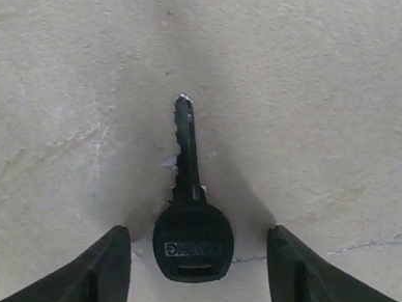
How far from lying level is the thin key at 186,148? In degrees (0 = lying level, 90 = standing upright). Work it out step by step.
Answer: Ends: upper 183,94; lower 189,201
Axis, lower to upper (right, down, forward): [-0.04, -0.96, -0.28]
Up: [-0.04, 0.37, -0.93]
Result: 5 deg.
